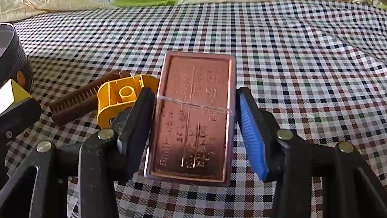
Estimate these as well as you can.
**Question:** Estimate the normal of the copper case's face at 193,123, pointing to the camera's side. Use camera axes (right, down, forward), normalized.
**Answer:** [-0.04, -0.30, -0.95]

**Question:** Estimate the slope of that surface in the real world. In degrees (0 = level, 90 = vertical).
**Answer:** 21 degrees

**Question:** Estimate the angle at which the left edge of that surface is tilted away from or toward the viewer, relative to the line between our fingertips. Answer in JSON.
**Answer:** {"direction": "away", "degrees": 2}

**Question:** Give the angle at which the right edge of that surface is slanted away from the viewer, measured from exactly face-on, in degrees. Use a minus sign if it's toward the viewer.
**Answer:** -2

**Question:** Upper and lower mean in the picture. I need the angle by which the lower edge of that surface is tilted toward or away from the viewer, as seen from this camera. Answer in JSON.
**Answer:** {"direction": "toward", "degrees": 14}

